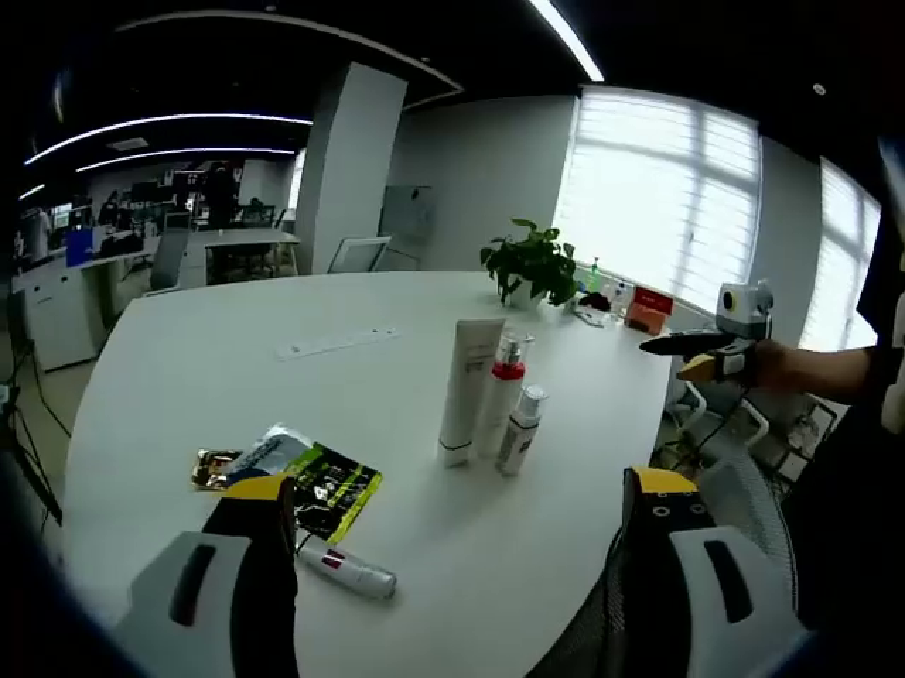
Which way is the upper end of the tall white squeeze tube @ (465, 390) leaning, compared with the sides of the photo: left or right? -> Right.
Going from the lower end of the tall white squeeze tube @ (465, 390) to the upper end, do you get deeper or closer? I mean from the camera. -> Closer.
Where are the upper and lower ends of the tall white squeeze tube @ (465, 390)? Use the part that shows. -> (483, 315) and (447, 465)
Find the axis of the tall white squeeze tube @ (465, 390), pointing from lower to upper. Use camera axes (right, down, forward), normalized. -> x=0.18, y=-0.91, z=-0.36
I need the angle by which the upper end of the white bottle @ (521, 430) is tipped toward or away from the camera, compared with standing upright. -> Away by 3°.
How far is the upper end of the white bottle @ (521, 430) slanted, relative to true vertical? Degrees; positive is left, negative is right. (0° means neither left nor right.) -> 1
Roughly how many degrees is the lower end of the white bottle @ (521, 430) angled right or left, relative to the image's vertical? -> Left by 20°.
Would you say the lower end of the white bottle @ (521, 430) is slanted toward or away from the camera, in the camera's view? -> Away.
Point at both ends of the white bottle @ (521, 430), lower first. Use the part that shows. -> (503, 474) and (536, 385)
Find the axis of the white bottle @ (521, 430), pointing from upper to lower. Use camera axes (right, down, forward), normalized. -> x=-0.18, y=0.93, z=0.33
